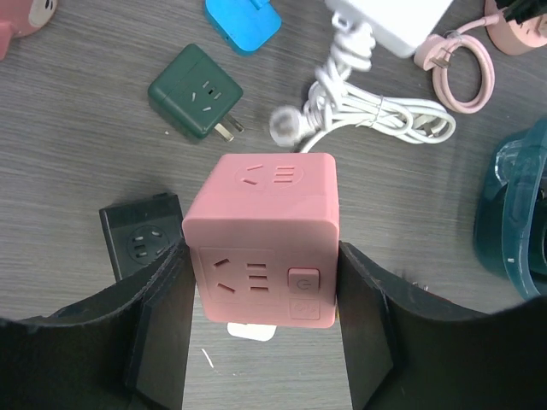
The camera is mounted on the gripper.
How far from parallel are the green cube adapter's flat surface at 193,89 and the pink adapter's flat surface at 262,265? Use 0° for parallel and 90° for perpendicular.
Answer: 36 degrees
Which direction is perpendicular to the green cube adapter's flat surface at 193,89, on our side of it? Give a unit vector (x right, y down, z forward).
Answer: x=0.33, y=0.06, z=-0.94
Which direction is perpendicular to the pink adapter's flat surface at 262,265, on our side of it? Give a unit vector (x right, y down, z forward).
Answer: x=-0.14, y=0.47, z=-0.87
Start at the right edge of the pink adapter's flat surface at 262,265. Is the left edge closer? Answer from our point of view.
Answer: no
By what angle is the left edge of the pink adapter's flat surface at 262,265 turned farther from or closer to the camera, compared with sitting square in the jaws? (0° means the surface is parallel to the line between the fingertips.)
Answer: farther by 9 degrees
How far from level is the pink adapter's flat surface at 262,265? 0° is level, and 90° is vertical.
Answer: 36 degrees
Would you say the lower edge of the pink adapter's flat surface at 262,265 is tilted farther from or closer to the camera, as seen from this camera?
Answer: farther
